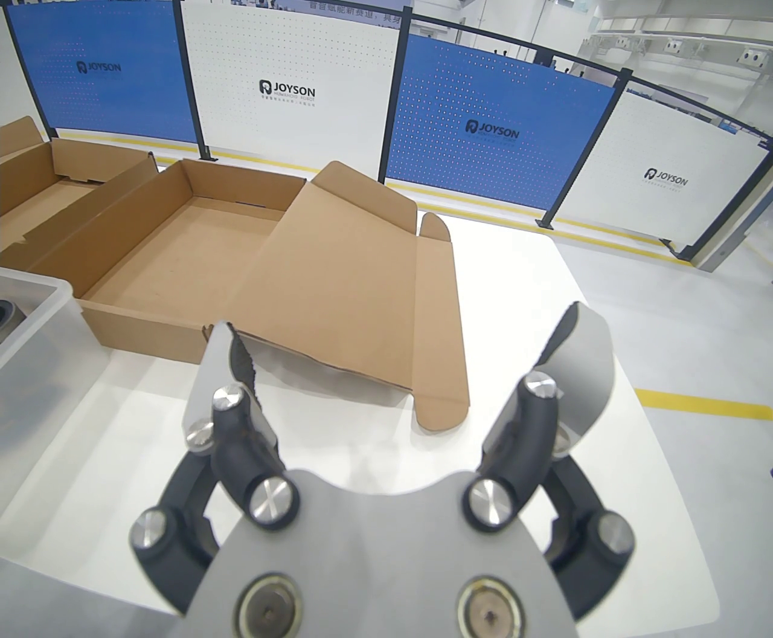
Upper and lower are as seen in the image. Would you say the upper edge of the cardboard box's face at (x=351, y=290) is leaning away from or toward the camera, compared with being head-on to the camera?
Away
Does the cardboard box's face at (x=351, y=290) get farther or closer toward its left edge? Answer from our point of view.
Closer
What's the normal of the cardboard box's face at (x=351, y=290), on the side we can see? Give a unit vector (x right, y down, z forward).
x=0.43, y=-0.57, z=-0.70
